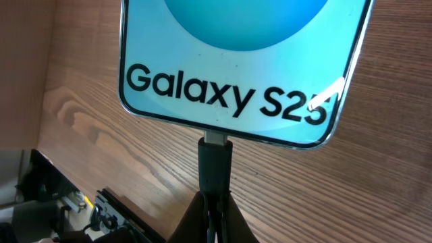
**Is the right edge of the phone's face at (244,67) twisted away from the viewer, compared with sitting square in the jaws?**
no

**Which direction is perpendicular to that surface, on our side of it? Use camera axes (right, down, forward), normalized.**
x=-0.17, y=0.16, z=-0.97

